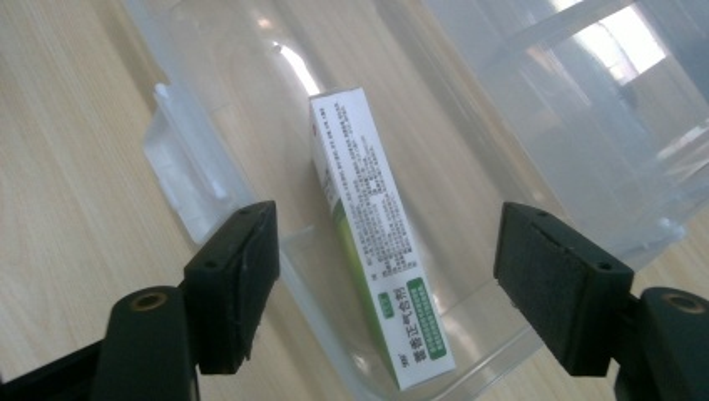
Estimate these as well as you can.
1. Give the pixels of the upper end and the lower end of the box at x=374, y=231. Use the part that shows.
x=326, y=92 and x=426, y=382
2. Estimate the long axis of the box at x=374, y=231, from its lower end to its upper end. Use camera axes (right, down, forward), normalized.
[-0.32, -0.94, 0.14]
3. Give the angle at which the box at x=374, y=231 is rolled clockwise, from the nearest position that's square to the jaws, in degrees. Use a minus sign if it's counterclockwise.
-21
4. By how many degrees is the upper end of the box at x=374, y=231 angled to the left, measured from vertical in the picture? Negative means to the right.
19
